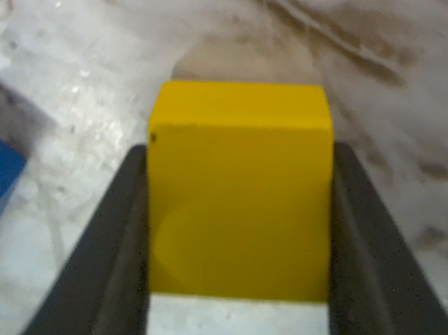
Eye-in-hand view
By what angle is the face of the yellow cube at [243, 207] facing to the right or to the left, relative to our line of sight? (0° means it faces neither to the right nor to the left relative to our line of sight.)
Left by 3°.
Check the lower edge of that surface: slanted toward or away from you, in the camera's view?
Away.
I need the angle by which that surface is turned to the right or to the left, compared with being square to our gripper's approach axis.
Left by 3°.
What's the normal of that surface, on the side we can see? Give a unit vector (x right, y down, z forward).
x=-0.07, y=0.46, z=-0.88
